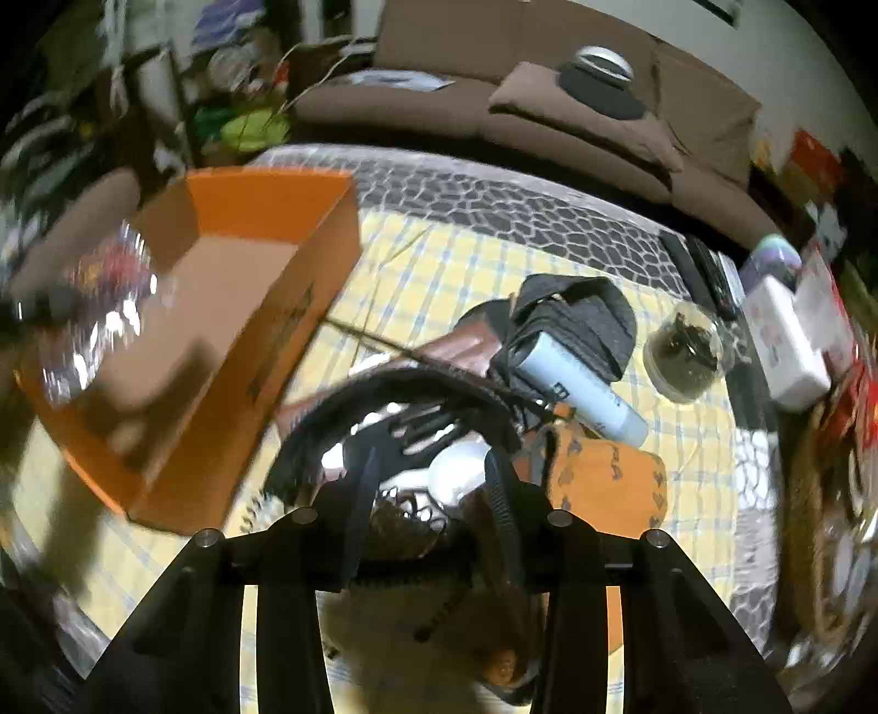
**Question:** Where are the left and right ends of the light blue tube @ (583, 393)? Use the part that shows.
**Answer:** (522, 342) and (640, 446)

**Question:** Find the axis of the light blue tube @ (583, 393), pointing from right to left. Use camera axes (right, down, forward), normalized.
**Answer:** x=-0.80, y=-0.60, z=-0.06

